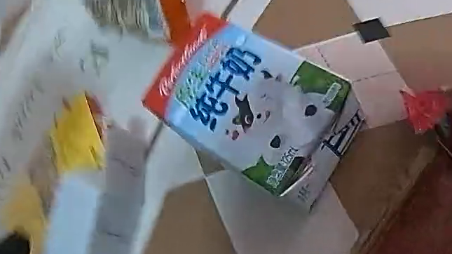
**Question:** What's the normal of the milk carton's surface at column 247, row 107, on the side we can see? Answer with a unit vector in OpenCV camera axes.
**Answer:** (-0.48, -0.35, -0.80)

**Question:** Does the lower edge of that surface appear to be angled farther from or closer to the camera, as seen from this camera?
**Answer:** closer to the camera

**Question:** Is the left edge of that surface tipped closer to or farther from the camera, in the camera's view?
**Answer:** farther from the camera

